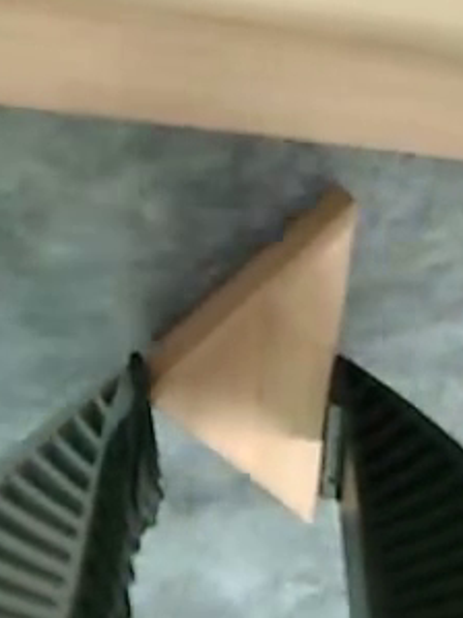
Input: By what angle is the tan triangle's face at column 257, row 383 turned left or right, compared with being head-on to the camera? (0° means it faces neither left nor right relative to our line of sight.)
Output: 13 deg right
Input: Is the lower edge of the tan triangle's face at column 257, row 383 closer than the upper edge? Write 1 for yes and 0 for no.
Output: 0
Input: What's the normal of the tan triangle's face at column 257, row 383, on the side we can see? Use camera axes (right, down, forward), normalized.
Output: [0.16, 0.50, -0.85]
